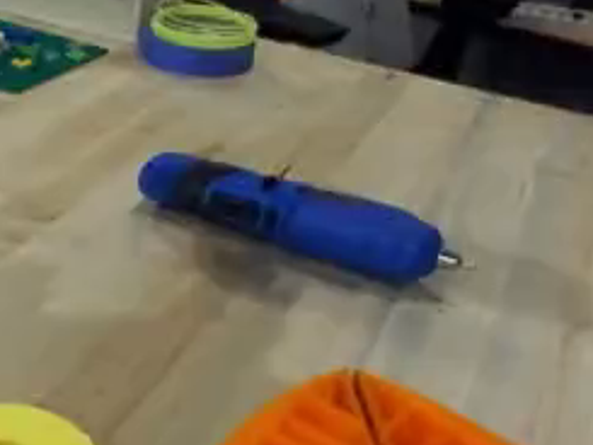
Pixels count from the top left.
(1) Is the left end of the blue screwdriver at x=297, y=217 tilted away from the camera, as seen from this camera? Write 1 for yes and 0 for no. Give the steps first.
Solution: Ends: left x=141, y=168; right x=461, y=269
Axis, right to left (right, down, forward): x=-0.92, y=-0.30, z=0.25
Result: 1
